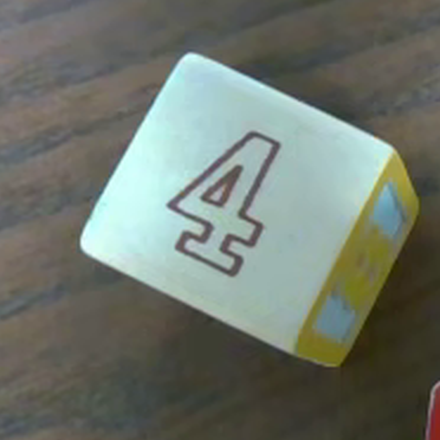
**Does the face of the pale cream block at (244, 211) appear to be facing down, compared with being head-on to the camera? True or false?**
false

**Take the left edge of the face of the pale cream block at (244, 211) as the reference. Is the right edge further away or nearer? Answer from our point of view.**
nearer

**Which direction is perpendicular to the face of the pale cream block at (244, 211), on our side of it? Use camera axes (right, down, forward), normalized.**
[-0.34, -0.24, -0.91]

